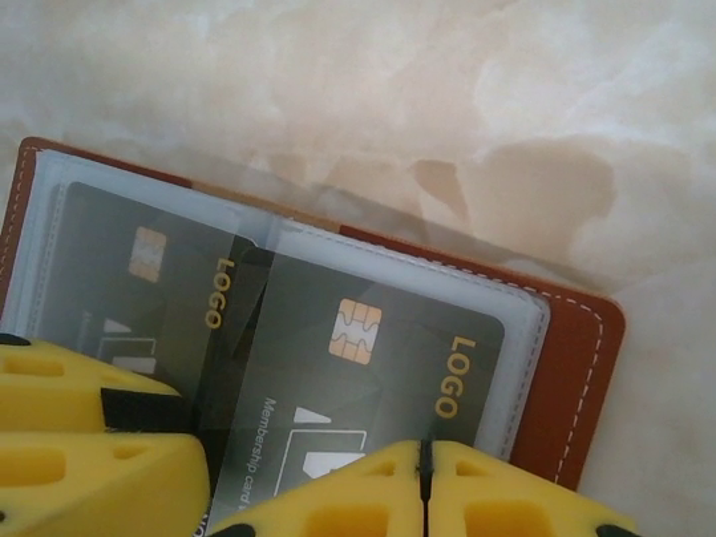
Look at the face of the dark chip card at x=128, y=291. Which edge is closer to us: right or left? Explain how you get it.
Normal (right, down, forward): [-0.41, -0.04, -0.91]
Result: Right.
